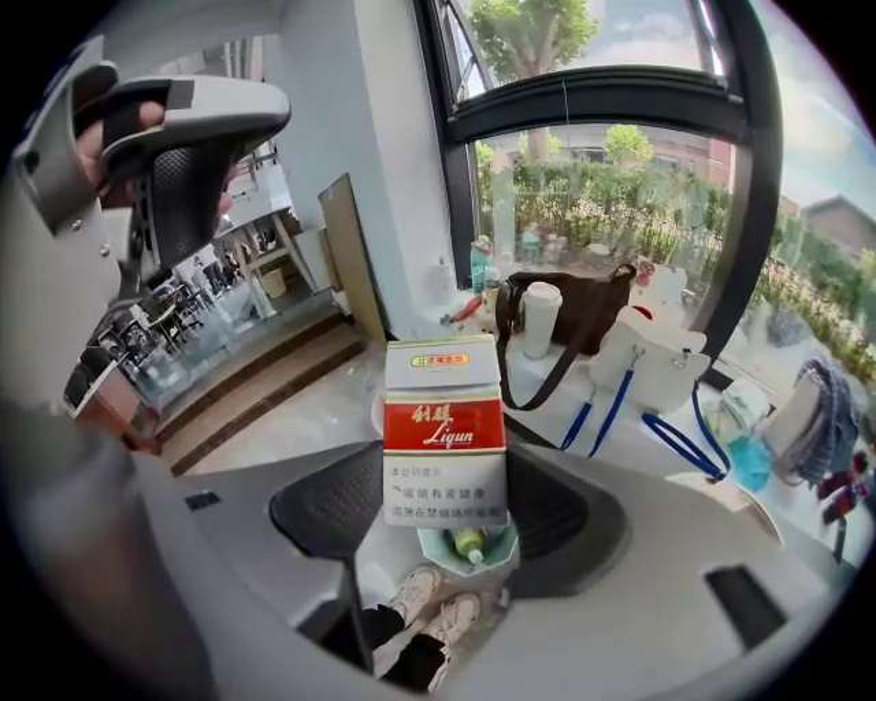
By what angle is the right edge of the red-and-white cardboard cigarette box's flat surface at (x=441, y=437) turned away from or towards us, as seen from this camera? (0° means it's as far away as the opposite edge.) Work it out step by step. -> Normal (right, down, forward): (-0.12, -0.35, -0.93)
Result: Towards by 6°
